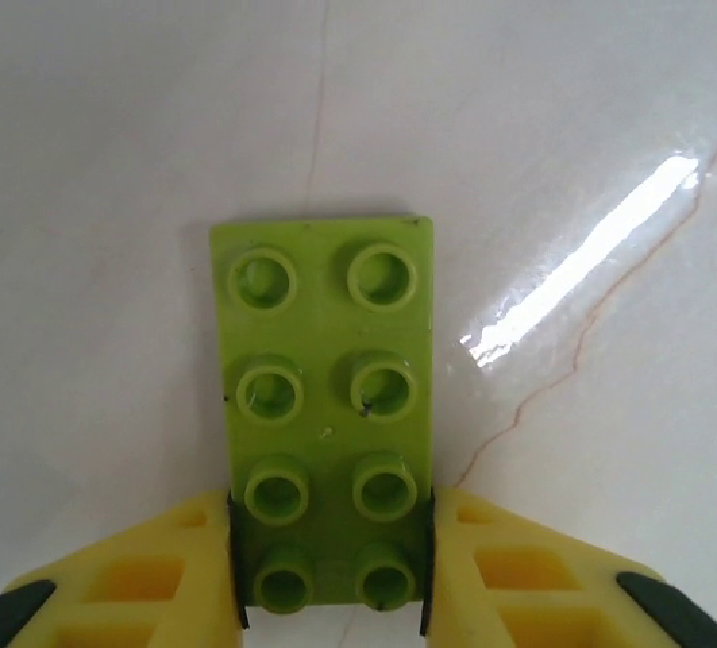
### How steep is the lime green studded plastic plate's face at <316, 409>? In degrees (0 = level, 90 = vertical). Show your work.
Normal (right, down, forward): x=0.07, y=0.19, z=-0.98
Up: x=0.06, y=0.22, z=-0.97
Result: 2°

